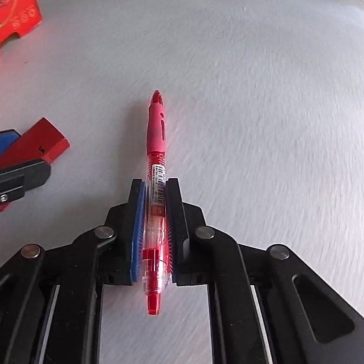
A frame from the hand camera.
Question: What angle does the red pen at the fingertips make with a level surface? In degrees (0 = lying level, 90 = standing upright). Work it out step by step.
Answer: Ends: upper <156, 90>; lower <153, 315>
Axis, lower to upper (right, down, forward): [-0.06, -0.86, 0.51]
Up: [0.01, -0.41, -0.91]
Result: 7 degrees

